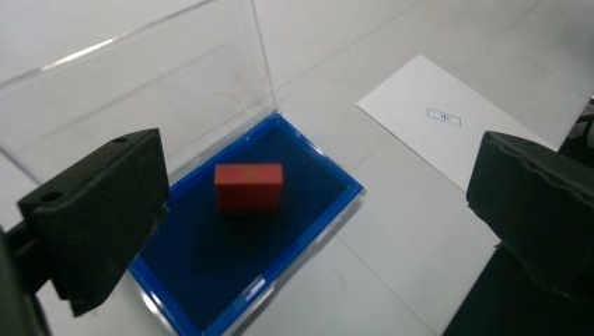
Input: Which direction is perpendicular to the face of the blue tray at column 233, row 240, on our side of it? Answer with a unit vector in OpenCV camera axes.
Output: [0.13, -0.49, -0.86]
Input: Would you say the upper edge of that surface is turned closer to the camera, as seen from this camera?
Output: No.
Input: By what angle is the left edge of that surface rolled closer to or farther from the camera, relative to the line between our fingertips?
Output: 7° closer to the camera.
